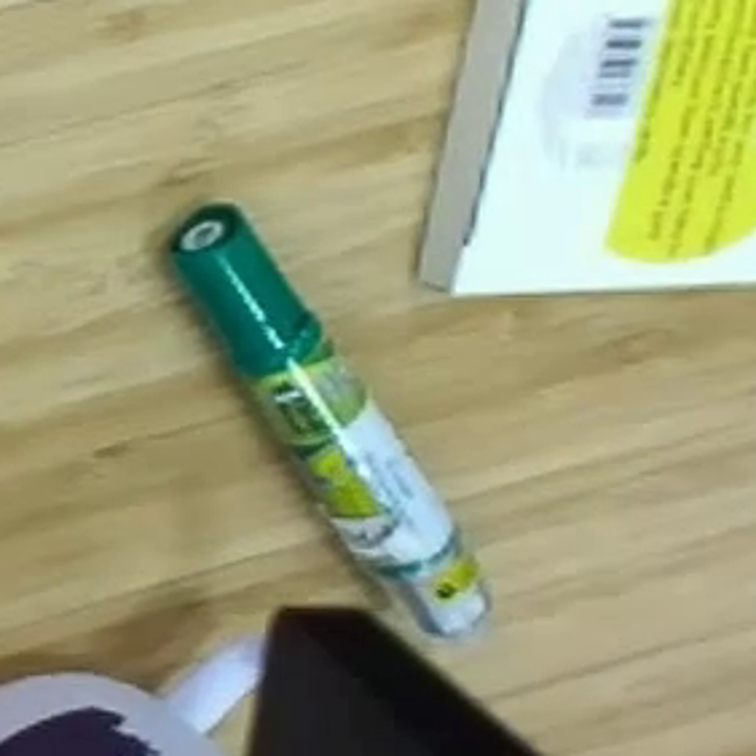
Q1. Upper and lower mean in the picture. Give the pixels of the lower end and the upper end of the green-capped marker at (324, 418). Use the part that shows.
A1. (465, 635) and (191, 212)

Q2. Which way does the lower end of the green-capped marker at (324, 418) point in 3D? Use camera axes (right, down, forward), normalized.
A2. (0.39, 0.70, 0.59)

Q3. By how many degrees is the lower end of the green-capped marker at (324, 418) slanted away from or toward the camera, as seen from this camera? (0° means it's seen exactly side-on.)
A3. Away from the camera by 37 degrees

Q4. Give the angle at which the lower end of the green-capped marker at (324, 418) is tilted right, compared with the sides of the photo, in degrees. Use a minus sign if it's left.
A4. 33

